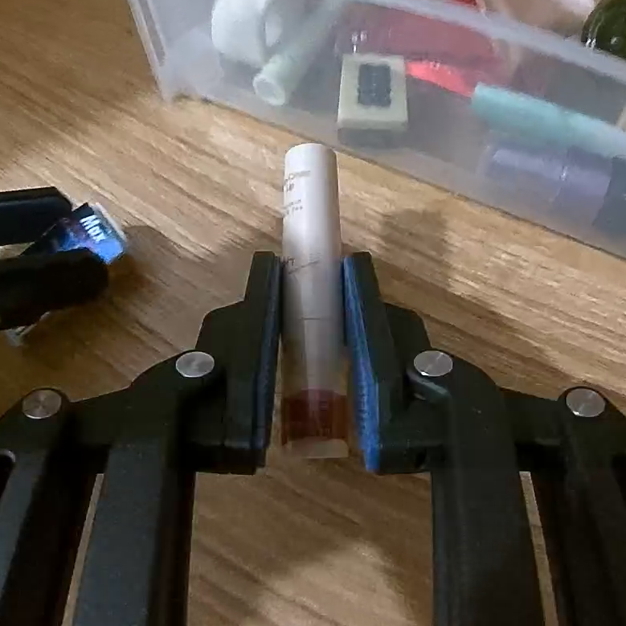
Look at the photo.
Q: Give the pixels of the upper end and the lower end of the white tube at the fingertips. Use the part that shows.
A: (313, 144) and (311, 457)
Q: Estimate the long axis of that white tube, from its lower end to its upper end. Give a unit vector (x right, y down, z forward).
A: [0.01, -0.94, 0.35]
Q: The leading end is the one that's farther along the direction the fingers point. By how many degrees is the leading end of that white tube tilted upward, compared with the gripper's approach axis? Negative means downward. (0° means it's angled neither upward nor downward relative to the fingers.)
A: 36
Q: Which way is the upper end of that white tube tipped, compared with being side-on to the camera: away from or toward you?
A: away
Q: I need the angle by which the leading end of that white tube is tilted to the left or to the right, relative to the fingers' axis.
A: 1° right
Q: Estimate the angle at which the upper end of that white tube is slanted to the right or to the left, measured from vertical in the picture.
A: 0°
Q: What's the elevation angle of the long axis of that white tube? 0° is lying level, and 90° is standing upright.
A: 2°
